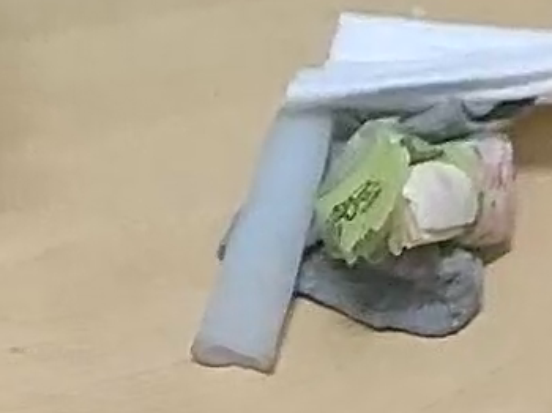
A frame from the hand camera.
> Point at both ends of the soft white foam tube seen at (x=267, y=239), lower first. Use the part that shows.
(x=225, y=370) and (x=307, y=106)
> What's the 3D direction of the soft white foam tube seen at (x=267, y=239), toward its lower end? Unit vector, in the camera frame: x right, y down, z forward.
x=-0.22, y=0.75, z=-0.62
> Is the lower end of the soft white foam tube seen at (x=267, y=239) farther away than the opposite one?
no
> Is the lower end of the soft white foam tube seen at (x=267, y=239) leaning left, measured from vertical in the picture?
yes
